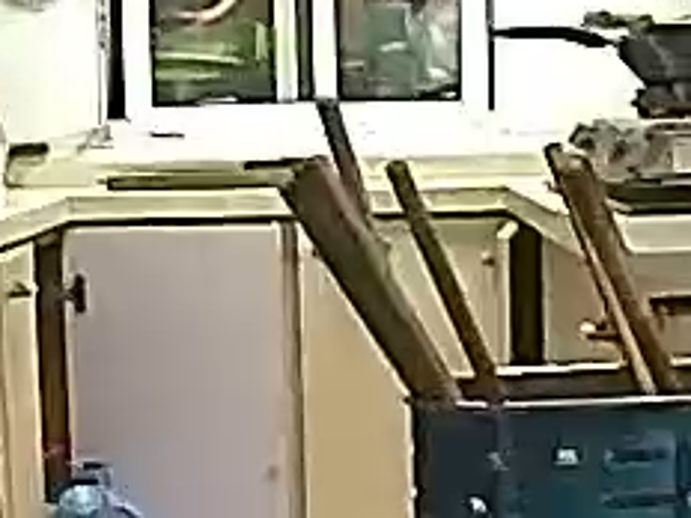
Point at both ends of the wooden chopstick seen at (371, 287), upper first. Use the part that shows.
(299, 166) and (443, 407)
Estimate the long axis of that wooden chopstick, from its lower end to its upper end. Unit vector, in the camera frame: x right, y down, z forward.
[-0.48, -0.81, -0.34]
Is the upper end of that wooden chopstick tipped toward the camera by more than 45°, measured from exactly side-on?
Nope
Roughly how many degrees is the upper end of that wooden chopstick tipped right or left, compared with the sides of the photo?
31° left
